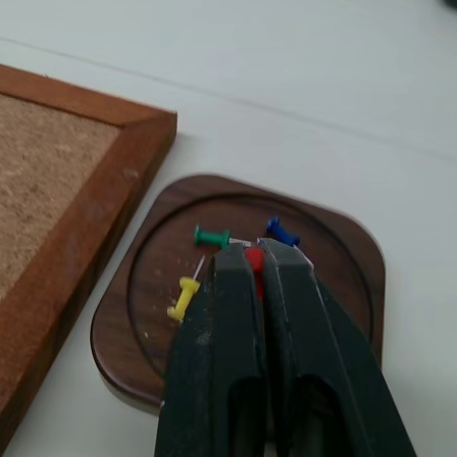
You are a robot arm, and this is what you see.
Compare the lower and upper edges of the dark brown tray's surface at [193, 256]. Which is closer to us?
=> Lower
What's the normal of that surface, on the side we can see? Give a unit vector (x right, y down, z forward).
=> x=0.14, y=-0.58, z=-0.81
